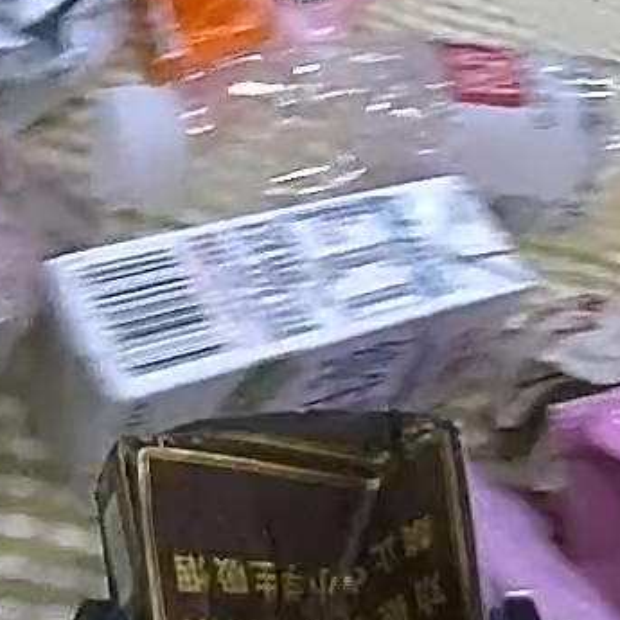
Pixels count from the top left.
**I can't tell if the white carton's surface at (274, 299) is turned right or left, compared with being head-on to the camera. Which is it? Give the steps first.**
Normal (right, down, forward): (0.31, -0.60, -0.74)
Result: Right.

